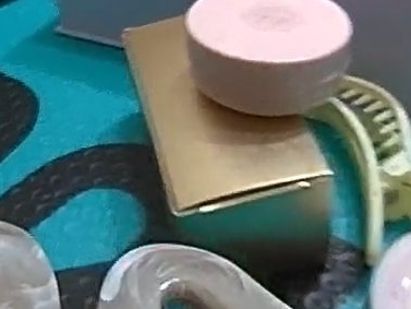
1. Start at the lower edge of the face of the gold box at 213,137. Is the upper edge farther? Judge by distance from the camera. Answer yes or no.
yes
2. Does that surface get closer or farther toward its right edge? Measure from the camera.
closer
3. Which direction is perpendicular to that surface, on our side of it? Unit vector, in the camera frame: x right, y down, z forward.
x=-0.12, y=-0.75, z=-0.65
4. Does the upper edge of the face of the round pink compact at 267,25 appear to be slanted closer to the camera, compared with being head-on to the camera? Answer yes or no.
no
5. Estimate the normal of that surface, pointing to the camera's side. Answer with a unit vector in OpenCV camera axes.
x=-0.02, y=-0.75, z=-0.66
